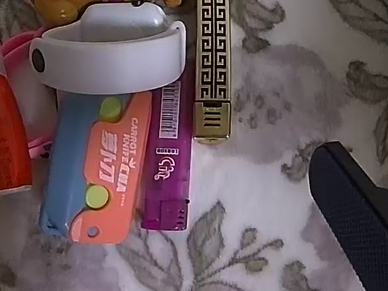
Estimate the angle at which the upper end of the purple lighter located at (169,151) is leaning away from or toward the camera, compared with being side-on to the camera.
2° away from the camera

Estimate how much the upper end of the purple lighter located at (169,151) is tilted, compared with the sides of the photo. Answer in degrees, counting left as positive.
-6

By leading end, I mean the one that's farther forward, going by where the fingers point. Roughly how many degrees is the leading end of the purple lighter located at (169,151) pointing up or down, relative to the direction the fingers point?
56° up

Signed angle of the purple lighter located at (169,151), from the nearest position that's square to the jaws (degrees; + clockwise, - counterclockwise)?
7

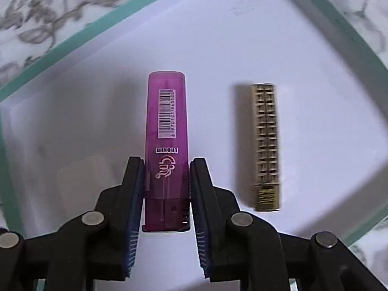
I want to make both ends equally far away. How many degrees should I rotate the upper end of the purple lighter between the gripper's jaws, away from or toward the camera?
turn it 16° toward the camera

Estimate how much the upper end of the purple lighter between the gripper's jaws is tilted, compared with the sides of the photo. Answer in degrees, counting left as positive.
0

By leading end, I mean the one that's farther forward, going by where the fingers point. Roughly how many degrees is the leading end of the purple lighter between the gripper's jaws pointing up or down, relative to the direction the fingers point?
48° up

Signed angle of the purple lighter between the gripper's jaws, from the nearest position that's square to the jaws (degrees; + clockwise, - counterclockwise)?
0

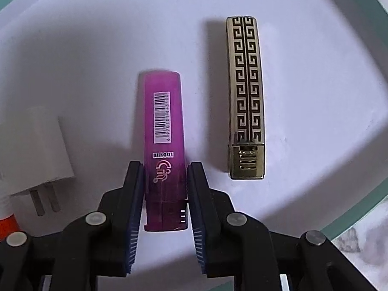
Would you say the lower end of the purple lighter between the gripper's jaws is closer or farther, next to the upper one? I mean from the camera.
closer

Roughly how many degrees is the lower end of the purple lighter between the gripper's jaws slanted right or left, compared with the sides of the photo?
1° right

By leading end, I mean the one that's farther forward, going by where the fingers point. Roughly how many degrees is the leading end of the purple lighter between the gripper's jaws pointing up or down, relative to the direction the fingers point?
56° up

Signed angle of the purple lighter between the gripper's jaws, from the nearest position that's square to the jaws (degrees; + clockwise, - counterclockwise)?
-1

